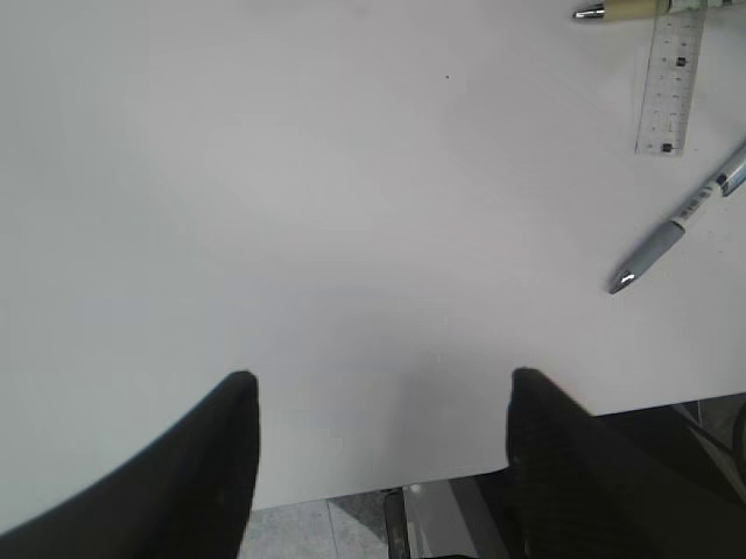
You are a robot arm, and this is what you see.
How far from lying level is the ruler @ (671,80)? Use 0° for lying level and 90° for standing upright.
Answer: 0°
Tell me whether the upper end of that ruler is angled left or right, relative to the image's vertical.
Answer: Right
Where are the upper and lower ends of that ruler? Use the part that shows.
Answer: (683,0) and (659,155)
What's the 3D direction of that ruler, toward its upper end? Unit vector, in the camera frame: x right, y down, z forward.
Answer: [0.13, -0.99, -0.07]
